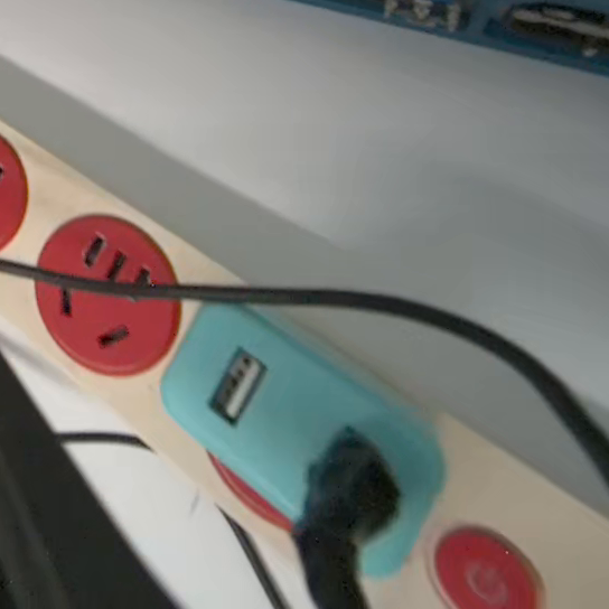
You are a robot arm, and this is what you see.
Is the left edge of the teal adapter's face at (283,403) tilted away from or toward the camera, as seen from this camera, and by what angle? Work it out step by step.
Normal (right, down, forward): x=-0.06, y=0.03, z=-1.00
Result: 5 deg away.
